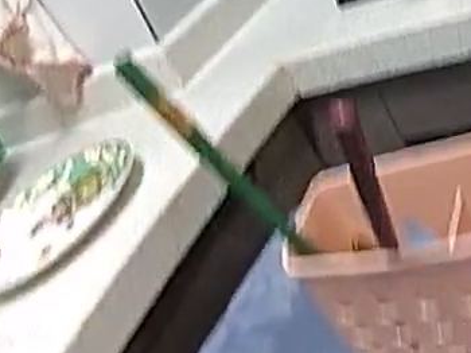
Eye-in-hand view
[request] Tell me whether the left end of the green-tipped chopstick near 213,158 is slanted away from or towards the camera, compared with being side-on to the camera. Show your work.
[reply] Ends: left 116,58; right 314,255
Axis, right to left (right, down, forward): [-0.68, -0.65, -0.35]
Result: towards
